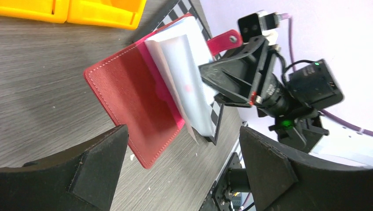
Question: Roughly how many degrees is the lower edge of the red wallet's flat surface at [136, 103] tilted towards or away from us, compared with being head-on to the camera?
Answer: 0°.

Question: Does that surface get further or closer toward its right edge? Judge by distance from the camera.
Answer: Further.

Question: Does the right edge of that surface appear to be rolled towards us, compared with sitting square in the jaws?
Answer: No.

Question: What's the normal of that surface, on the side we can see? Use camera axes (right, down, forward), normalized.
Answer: [0.77, 0.01, -0.64]

